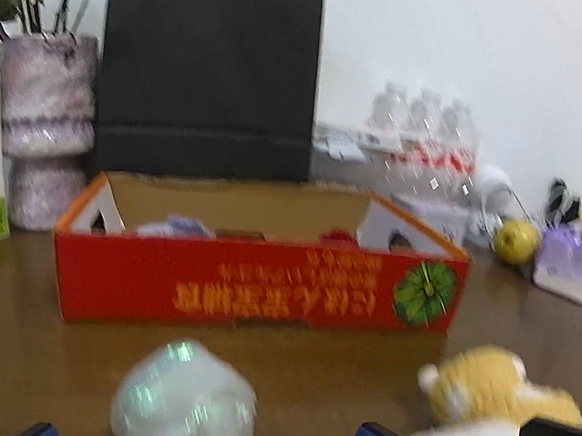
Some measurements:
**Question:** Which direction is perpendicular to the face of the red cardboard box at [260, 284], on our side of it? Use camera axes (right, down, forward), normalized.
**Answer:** x=0.21, y=0.31, z=-0.93

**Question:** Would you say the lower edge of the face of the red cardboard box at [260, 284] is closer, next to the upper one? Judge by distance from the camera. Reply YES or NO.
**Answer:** NO

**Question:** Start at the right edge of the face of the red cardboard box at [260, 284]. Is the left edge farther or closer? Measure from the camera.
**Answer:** closer

